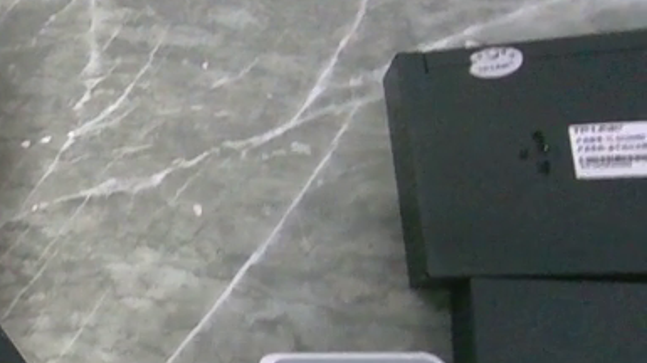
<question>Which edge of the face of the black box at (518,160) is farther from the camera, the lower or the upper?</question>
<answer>upper</answer>
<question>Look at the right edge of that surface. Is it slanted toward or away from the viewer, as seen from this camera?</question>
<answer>away</answer>
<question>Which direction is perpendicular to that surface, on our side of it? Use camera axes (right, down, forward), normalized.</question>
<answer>(0.14, -0.32, -0.94)</answer>
